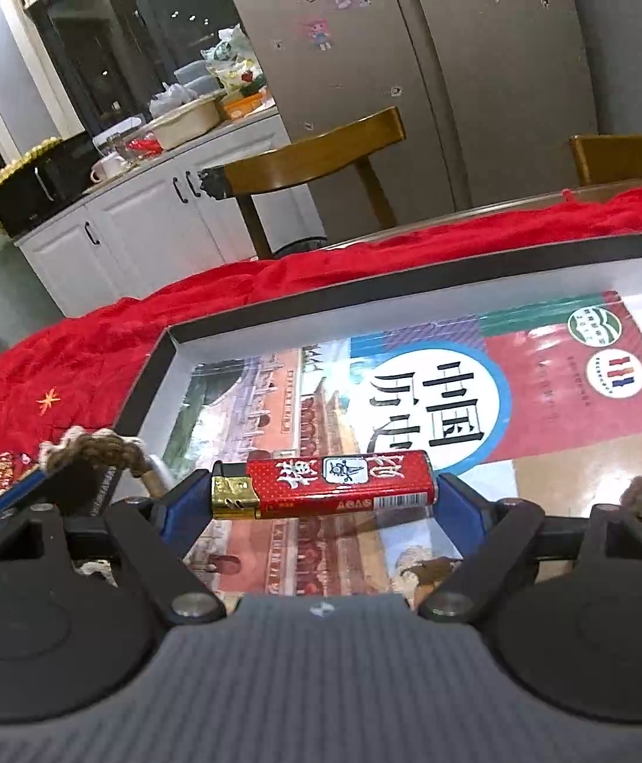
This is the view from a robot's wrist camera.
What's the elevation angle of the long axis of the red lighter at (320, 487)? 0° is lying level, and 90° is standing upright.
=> 22°
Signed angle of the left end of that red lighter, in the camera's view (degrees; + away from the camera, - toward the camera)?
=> -6
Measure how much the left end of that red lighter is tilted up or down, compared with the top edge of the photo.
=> 4° down
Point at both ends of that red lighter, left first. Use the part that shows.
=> (204, 493) and (437, 475)
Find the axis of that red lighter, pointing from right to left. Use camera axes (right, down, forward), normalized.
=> x=-0.99, y=0.05, z=-0.11
